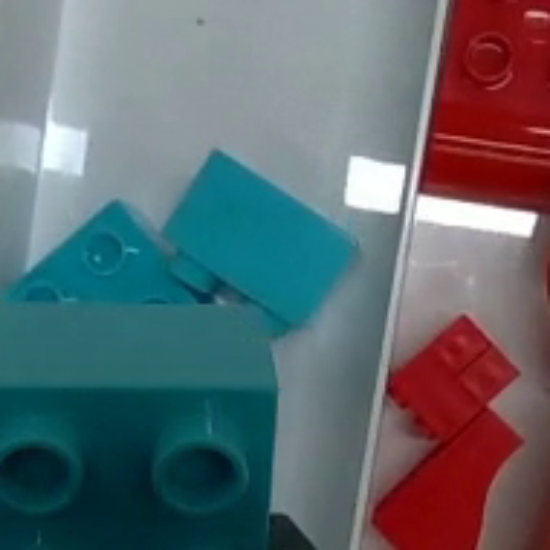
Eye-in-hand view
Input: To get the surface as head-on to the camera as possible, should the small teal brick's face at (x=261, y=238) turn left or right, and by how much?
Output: Turn it 5° right
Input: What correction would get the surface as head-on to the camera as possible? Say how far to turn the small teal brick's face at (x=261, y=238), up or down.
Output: Turn it 5° down
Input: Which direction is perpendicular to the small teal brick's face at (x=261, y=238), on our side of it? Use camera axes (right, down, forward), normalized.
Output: (-0.07, -0.06, -1.00)
